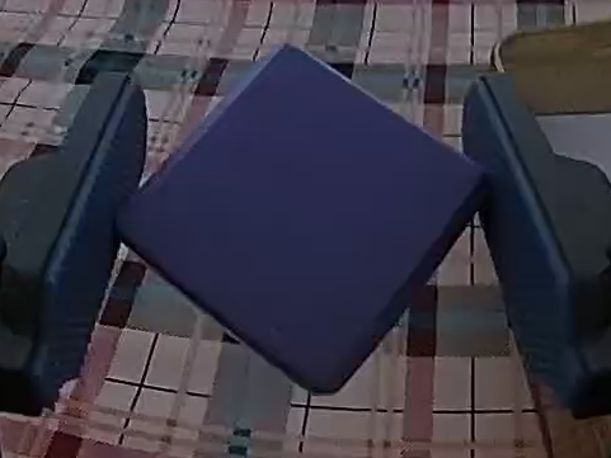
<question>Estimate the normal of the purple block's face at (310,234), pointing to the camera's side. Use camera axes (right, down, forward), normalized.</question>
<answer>[0.05, -0.15, -0.99]</answer>
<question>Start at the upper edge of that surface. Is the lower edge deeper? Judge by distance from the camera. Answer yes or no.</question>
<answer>No</answer>
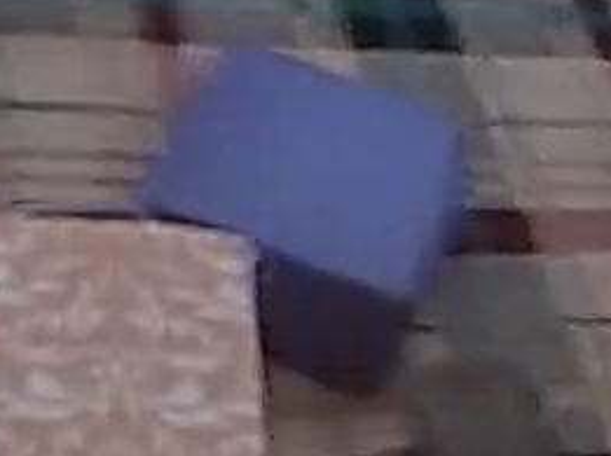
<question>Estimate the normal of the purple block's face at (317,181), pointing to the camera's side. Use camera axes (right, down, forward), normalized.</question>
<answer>[0.23, -0.68, -0.69]</answer>
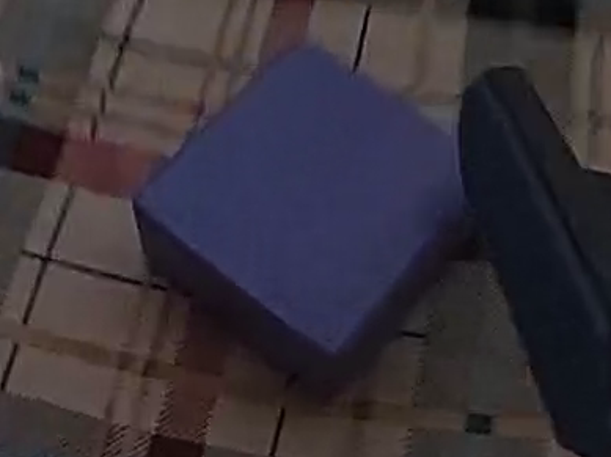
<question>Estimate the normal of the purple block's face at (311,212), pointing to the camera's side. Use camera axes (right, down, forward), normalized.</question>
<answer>[0.05, -0.37, -0.93]</answer>
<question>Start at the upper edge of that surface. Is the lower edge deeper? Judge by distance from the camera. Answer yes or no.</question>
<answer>No</answer>
